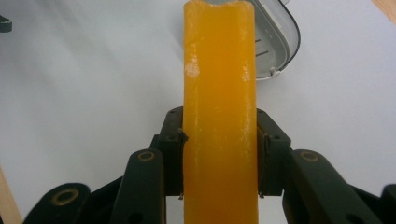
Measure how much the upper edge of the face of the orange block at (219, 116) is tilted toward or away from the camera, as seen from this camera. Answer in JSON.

{"direction": "away", "degrees": 3}

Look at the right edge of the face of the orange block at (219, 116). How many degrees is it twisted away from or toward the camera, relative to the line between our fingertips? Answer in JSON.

{"direction": "toward", "degrees": 3}

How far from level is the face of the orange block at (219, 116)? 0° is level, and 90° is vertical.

10 degrees

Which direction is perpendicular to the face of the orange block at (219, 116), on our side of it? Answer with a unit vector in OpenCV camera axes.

x=-0.05, y=-0.07, z=-1.00

